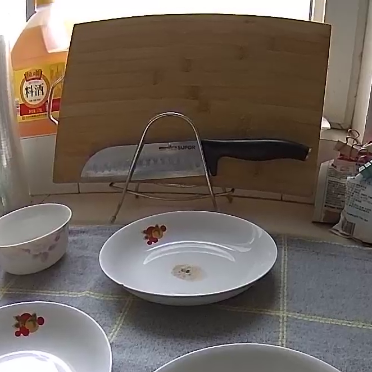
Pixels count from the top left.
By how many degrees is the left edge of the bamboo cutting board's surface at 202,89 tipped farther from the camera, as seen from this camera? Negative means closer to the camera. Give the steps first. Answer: Normal (right, down, forward): x=-0.20, y=-0.05, z=-0.98
Result: 10
